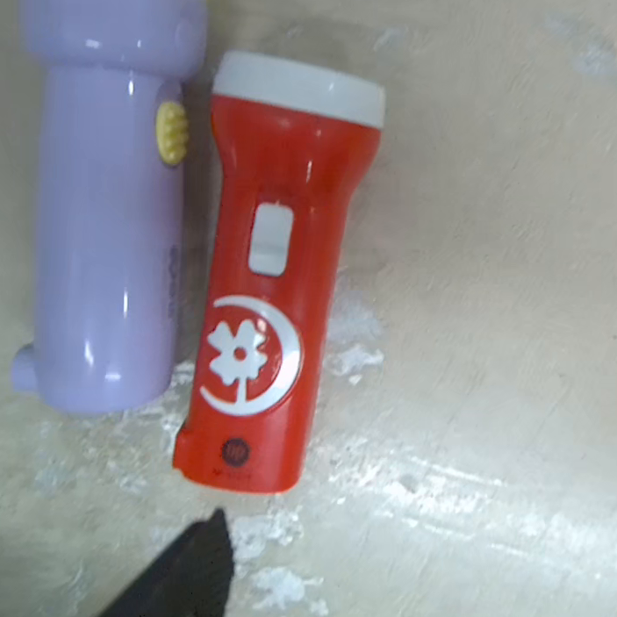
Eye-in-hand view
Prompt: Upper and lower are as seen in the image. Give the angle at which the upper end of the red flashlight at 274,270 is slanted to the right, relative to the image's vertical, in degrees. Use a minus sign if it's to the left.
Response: 7

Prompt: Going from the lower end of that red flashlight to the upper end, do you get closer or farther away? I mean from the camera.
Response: Closer.

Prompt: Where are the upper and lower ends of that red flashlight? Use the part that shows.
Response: 301,63 and 245,492

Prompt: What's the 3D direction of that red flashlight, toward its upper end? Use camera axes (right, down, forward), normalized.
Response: [0.12, -0.95, -0.29]

